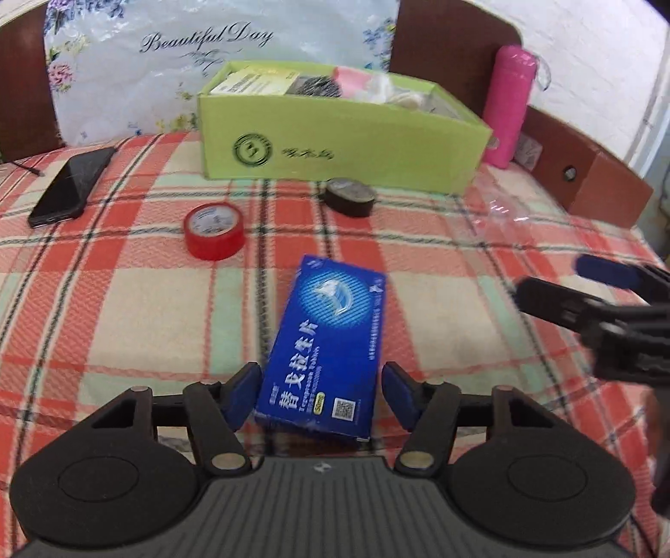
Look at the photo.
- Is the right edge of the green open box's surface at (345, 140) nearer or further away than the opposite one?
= further away
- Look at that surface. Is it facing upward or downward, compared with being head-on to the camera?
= down
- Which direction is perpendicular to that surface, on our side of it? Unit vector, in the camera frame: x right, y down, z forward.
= [0.11, 0.78, -0.62]
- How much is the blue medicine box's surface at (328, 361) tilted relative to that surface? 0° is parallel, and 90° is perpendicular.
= 87 degrees
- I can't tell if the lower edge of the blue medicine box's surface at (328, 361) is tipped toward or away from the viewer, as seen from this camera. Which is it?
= toward
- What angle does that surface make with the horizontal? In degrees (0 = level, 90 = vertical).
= 2 degrees
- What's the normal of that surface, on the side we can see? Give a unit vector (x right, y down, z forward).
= [0.18, -0.67, -0.72]
